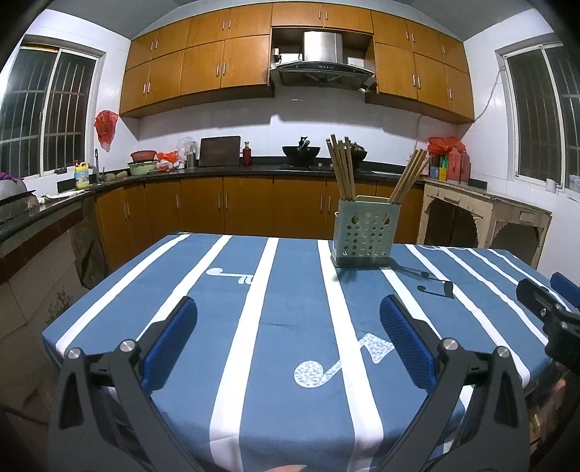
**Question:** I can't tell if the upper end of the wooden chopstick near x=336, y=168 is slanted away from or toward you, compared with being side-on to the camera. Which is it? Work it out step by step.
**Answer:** Ends: upper x=328, y=138; lower x=344, y=199
Axis, lower to upper (right, down, forward): x=-0.33, y=-0.73, z=-0.60
Result: toward

